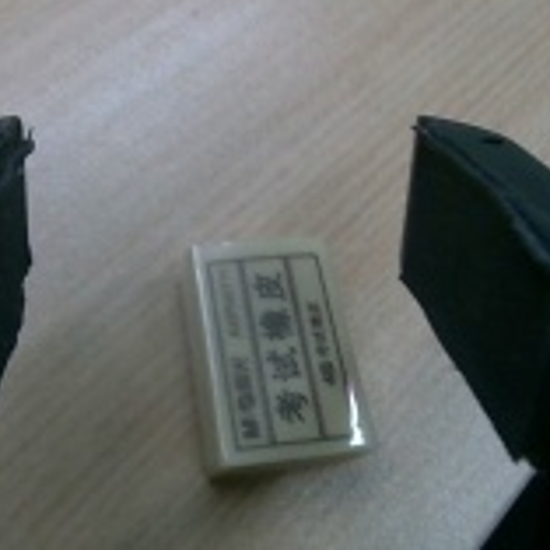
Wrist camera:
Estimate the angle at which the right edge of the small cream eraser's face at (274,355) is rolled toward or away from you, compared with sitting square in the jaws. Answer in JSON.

{"direction": "away", "degrees": 6}

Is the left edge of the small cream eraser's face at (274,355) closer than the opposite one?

Yes.

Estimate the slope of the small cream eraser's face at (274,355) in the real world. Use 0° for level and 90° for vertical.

3°.

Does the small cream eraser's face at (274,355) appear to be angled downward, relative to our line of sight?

No.

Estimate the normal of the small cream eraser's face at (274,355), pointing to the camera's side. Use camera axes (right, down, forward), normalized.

(0.25, -0.31, -0.92)

